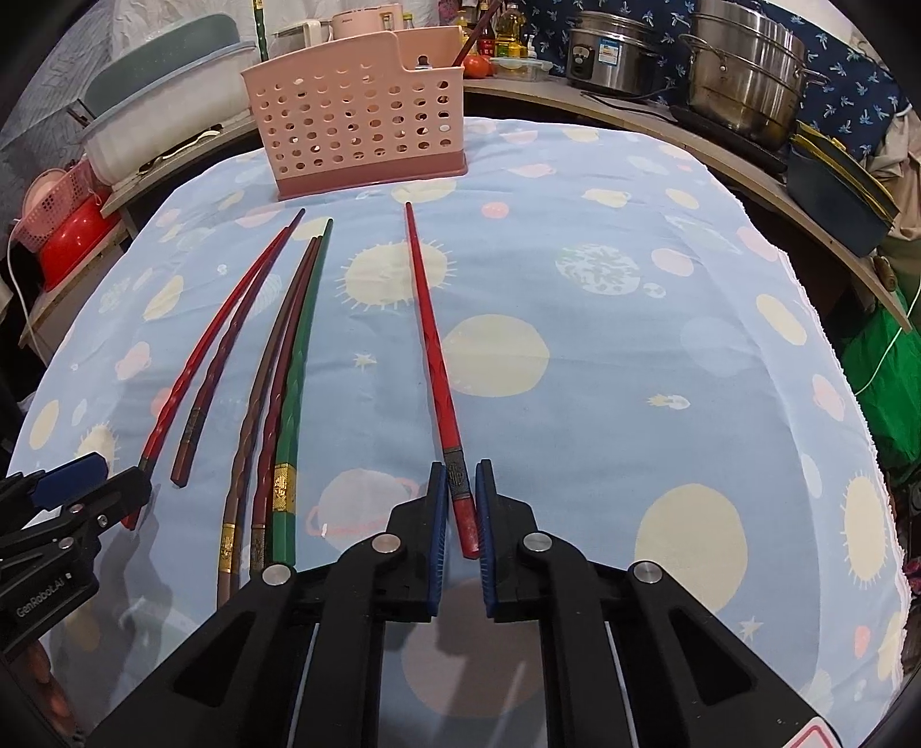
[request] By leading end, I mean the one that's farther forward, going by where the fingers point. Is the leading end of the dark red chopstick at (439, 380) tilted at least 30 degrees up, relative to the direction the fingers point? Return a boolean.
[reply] true
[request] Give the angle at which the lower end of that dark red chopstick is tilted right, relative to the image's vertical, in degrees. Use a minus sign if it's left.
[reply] 11
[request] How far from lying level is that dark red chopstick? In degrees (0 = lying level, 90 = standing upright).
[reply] 1 degree
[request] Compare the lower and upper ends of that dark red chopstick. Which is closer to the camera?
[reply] lower
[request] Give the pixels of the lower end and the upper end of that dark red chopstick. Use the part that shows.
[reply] (475, 558) and (407, 202)
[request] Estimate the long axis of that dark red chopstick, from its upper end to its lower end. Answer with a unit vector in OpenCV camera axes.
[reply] (0.19, 0.78, -0.60)
